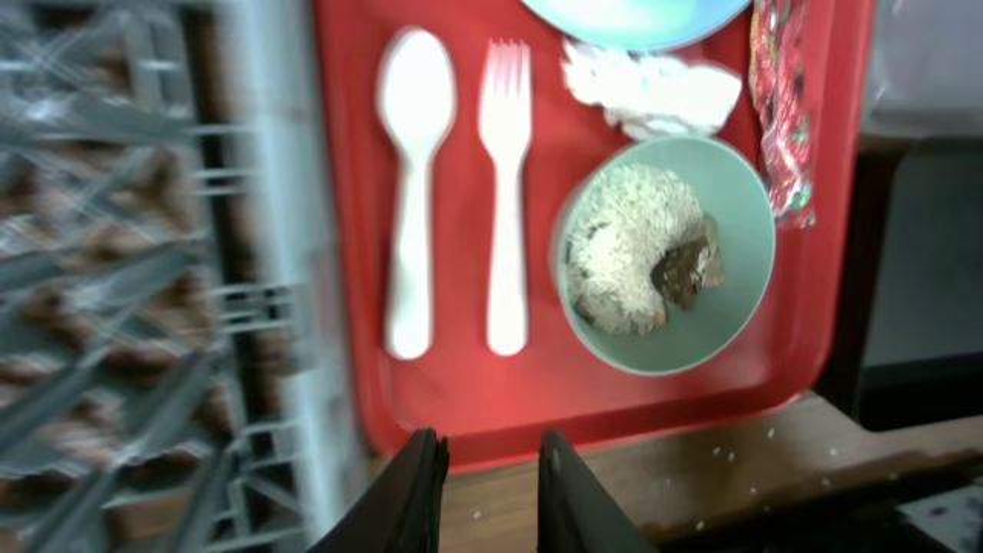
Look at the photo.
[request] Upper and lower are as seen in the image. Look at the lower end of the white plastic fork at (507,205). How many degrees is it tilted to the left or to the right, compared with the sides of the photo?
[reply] 1 degree to the right
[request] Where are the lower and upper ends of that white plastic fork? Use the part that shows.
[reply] (509,355) and (505,43)
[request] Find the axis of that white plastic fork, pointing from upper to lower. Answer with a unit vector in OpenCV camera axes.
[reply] [0.02, 0.98, 0.20]
